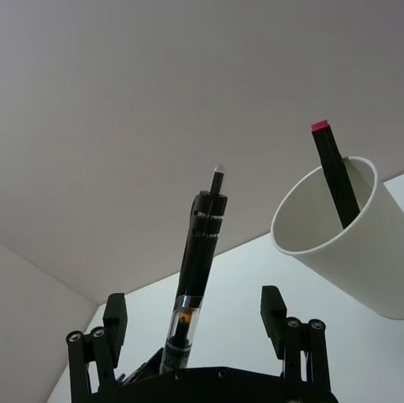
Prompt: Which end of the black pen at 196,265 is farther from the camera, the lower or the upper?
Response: the lower end

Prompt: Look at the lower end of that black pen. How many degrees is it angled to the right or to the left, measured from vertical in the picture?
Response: to the left by 13°

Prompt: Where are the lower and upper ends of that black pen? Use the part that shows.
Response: 171,376 and 219,165

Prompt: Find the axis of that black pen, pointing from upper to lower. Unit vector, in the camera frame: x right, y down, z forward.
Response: [-0.22, 0.97, 0.10]

